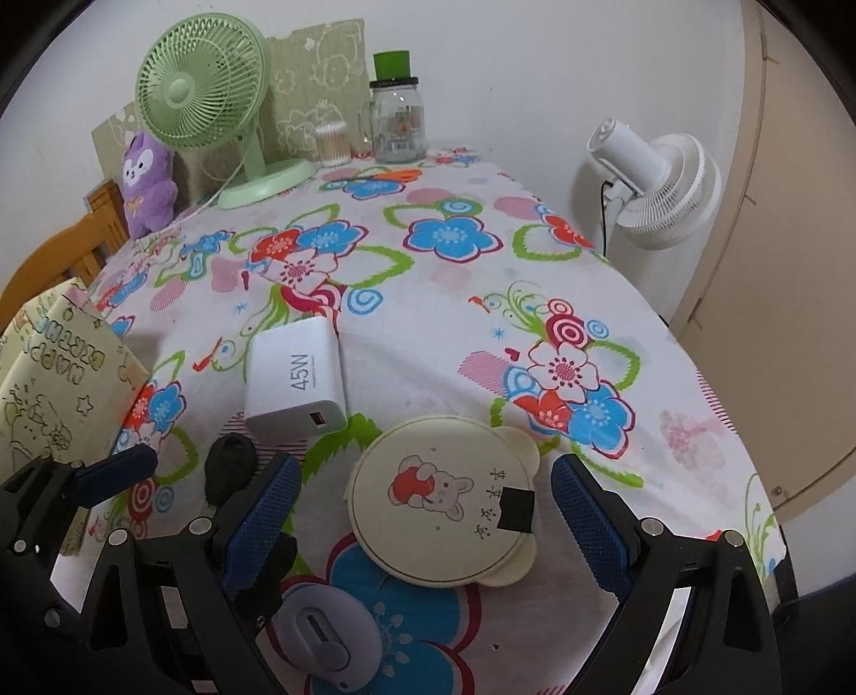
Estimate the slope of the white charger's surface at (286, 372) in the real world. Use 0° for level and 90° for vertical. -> 1 degree
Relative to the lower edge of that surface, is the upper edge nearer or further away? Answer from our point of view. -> further away
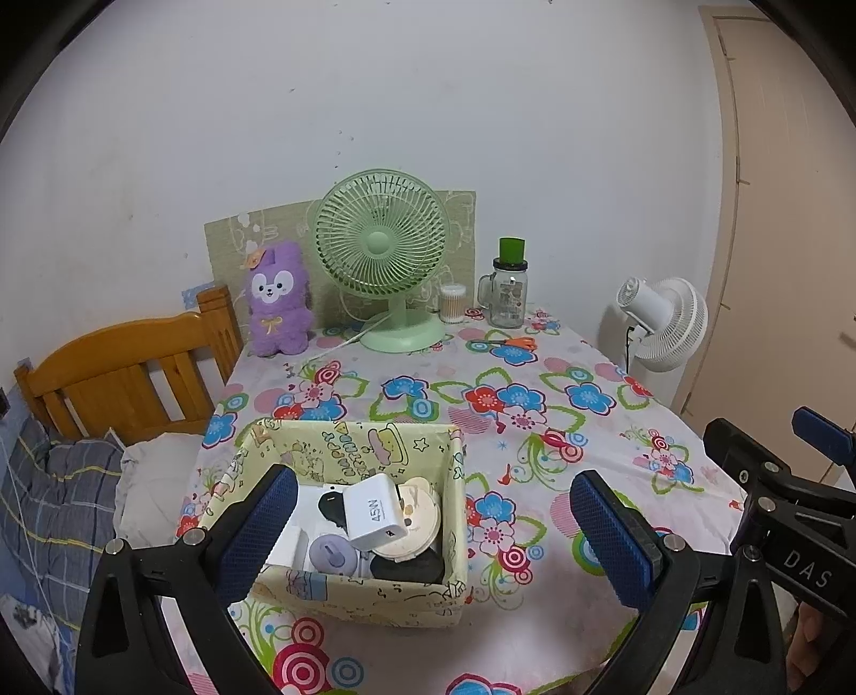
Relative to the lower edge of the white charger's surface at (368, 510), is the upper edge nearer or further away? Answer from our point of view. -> further away
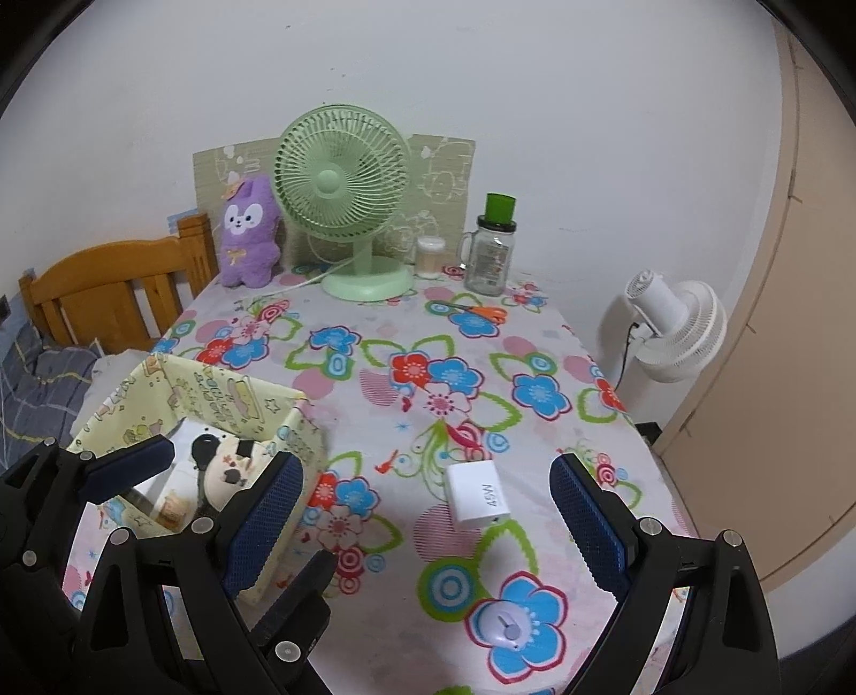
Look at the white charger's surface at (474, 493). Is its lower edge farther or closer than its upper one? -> closer
